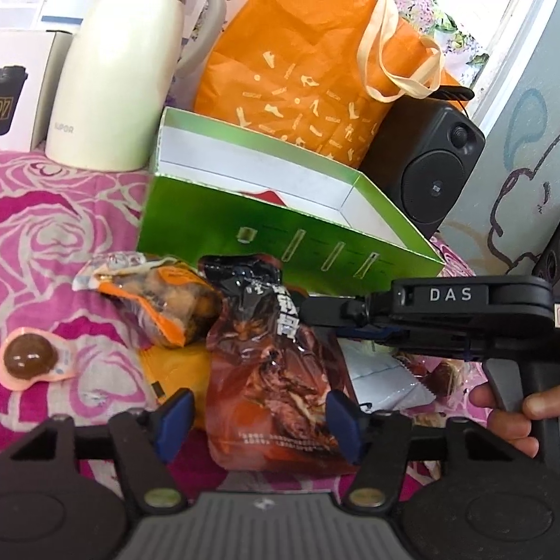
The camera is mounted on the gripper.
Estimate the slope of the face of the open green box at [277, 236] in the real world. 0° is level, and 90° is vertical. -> 88 degrees.
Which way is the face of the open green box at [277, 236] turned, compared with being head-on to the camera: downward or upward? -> Down.
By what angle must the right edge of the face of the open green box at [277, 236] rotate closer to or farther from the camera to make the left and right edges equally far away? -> Turn it closer to the camera by 16 degrees.
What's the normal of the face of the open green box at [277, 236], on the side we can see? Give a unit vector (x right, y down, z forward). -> [0.24, 0.65, -0.72]
